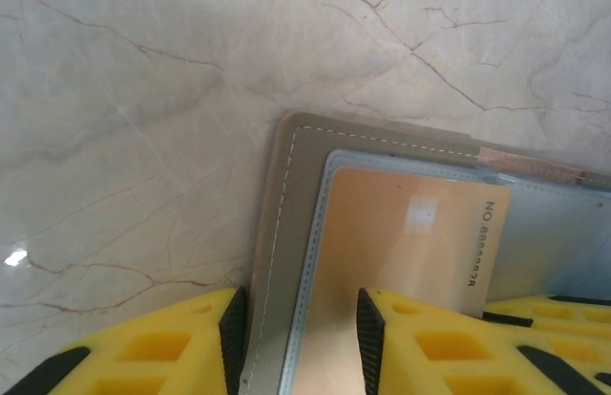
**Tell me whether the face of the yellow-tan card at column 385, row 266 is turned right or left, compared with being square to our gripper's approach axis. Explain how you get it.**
Normal (right, down, forward): [0.23, 0.27, -0.93]
Fingers: [-0.02, -0.51, 0.86]
Result: Right.

